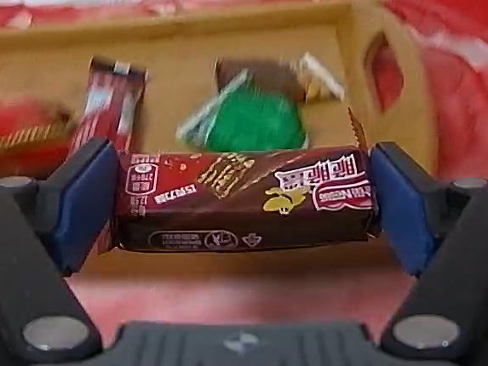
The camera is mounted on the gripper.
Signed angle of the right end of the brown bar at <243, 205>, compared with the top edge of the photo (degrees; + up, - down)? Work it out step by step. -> Ends: right <375, 198>; left <112, 207>
Result: 2
